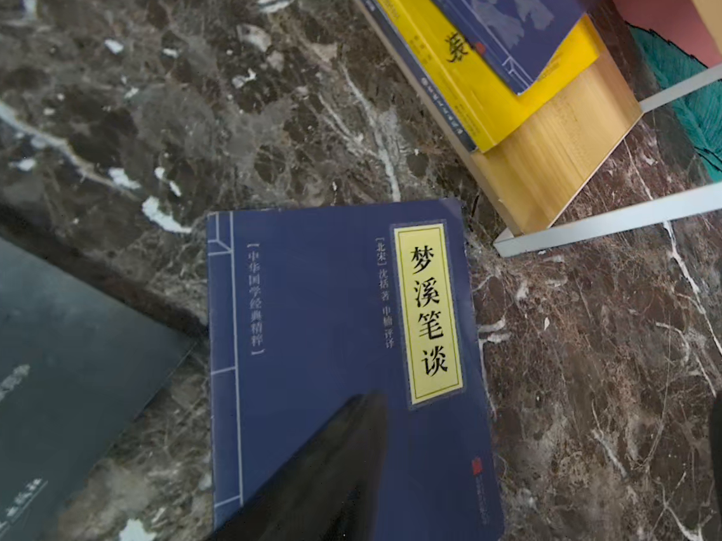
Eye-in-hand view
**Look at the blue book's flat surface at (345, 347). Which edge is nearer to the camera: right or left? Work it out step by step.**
Normal (right, down, forward): [0.25, -0.10, -0.96]
Result: the left edge

